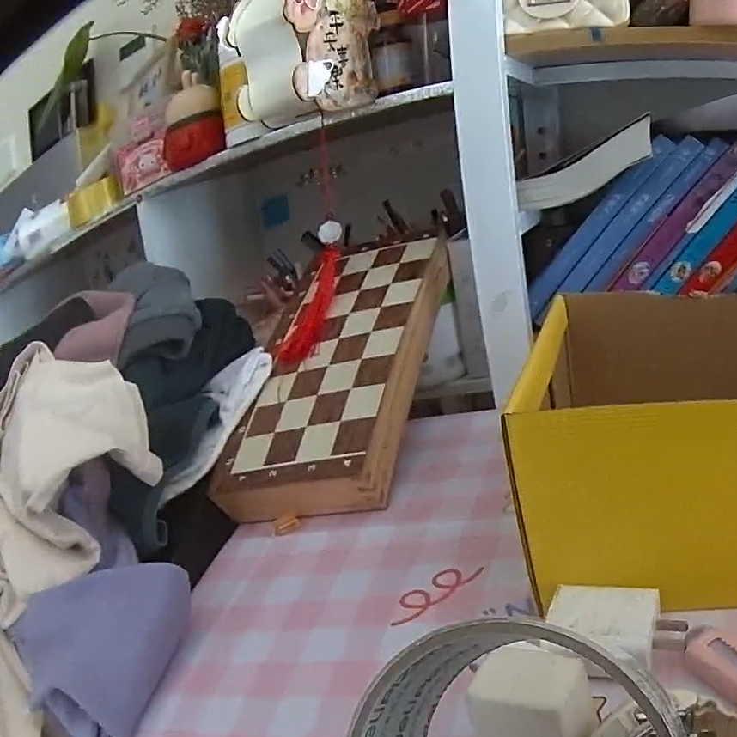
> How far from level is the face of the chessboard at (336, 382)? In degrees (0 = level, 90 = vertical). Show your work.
Normal (right, down, forward): (-0.39, -0.68, -0.62)
Up: (-0.25, -0.93, -0.28)
Result: 25°
